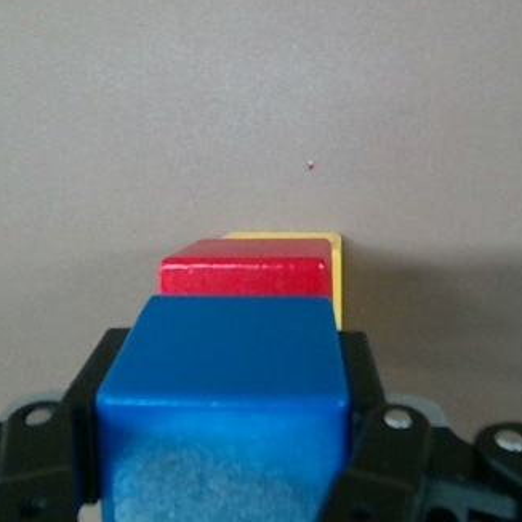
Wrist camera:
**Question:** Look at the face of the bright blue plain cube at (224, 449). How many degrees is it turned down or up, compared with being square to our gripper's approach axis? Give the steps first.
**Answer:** Normal (right, down, forward): (-0.02, 0.35, -0.94)
Fingers: (0.02, -0.30, 0.95)
Result: 3 degrees down

